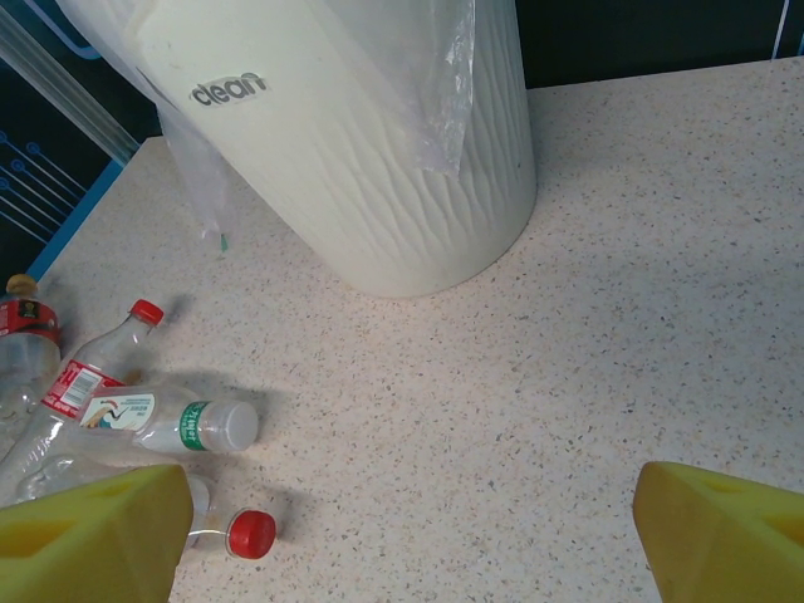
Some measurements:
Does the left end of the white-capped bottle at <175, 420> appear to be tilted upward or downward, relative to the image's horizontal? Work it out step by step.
Ends: left <82, 407>; right <257, 432>
Result: upward
